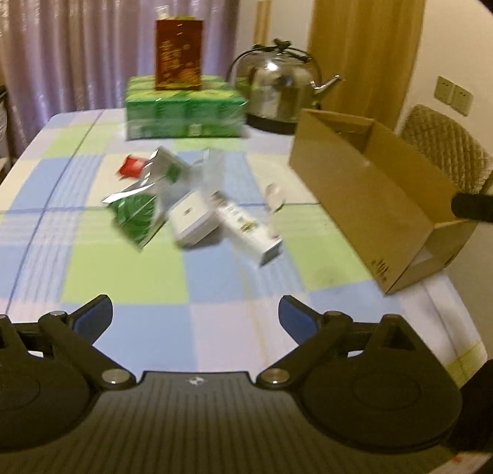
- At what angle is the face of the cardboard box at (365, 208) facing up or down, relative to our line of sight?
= 7 deg down
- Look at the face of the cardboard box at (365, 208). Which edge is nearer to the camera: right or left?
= right
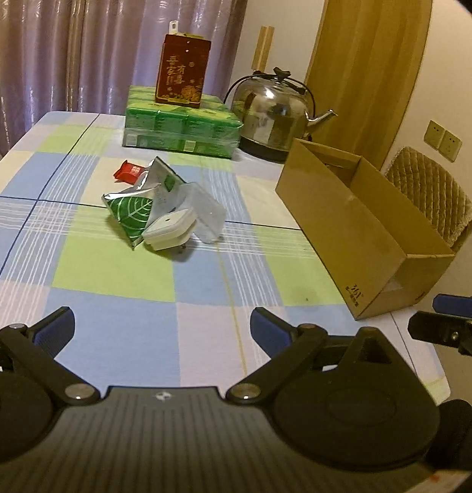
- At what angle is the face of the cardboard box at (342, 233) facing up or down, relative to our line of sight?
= 1 deg up
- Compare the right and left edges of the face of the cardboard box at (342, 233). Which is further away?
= left
